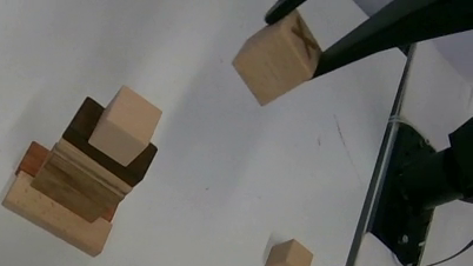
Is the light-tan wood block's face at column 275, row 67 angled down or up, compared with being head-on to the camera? Down.
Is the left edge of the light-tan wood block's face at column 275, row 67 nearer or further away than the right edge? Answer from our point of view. Further away.
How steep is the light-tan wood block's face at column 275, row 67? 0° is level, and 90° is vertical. 80 degrees.
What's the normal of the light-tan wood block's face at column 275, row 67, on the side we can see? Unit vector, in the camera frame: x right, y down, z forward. [-0.27, 0.46, -0.85]
